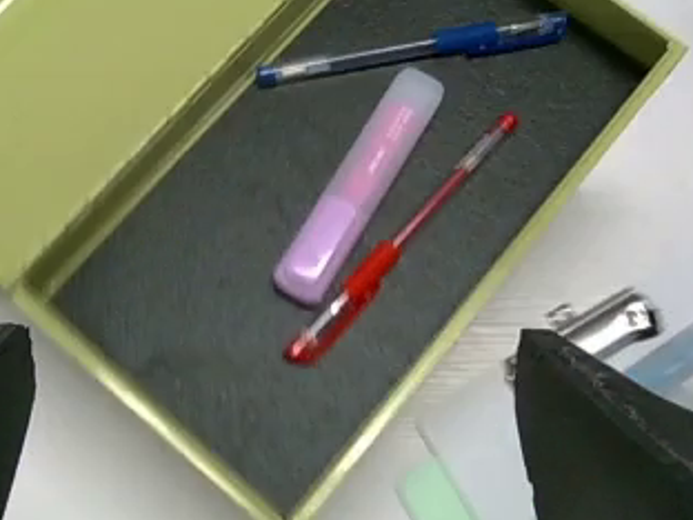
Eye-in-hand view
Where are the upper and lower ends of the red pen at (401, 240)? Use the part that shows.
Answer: (512, 113) and (293, 364)
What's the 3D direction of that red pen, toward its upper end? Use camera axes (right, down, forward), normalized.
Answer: (0.64, -0.72, 0.27)
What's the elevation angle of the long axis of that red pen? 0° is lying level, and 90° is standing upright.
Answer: 1°
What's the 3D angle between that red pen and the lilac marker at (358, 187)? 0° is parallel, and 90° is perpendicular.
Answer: 11°
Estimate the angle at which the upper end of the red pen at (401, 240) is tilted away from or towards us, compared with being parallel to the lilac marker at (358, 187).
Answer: 3° towards
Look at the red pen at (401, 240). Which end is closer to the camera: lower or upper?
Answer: lower
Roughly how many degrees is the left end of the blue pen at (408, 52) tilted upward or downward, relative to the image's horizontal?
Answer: 9° down
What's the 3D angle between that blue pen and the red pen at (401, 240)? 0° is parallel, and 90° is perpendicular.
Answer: 40°
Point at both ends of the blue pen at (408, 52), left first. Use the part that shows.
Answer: (255, 77) and (568, 26)
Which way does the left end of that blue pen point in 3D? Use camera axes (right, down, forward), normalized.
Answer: (-0.98, 0.17, -0.06)
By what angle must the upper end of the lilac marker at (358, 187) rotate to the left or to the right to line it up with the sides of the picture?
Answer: turn it 31° left
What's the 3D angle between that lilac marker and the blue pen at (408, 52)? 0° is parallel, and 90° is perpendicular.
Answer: 51°
